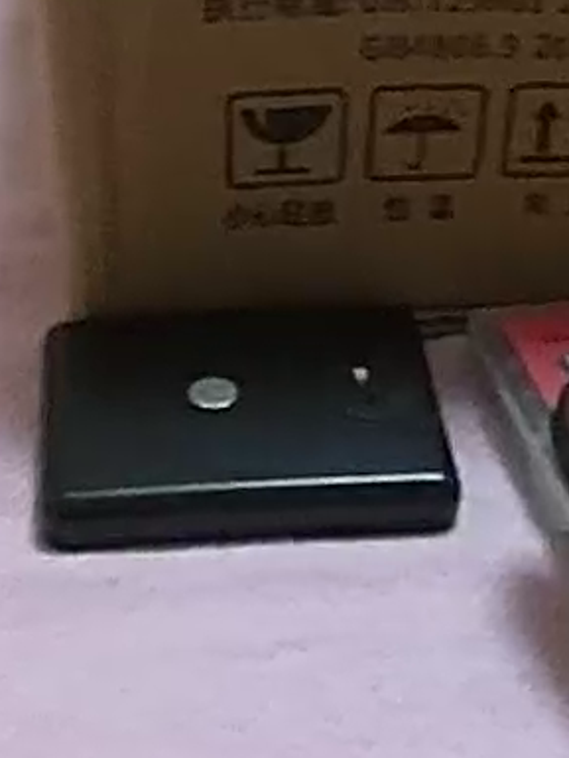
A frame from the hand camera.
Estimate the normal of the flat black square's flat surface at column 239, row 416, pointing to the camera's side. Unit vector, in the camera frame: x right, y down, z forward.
(0.03, -0.77, -0.63)
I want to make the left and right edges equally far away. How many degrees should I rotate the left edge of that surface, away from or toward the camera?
0°
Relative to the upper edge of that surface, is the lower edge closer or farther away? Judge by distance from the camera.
closer
